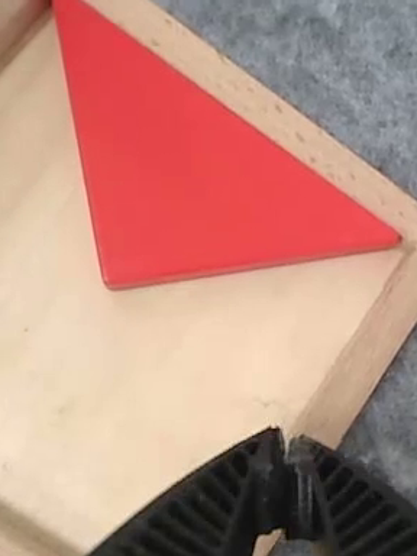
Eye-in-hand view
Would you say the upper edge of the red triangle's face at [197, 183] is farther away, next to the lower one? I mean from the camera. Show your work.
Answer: Normal (right, down, forward): (0.02, -0.21, -0.98)
Result: yes
